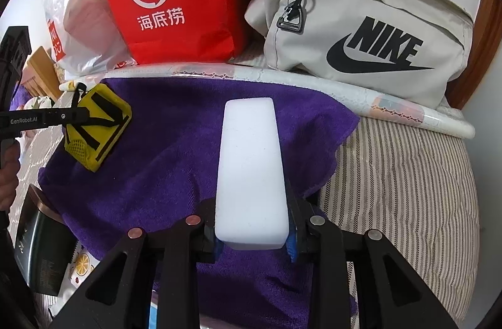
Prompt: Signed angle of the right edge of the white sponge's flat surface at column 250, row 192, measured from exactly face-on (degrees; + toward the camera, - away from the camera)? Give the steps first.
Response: Normal (right, down, forward): [-0.04, -0.57, -0.82]
Result: 3

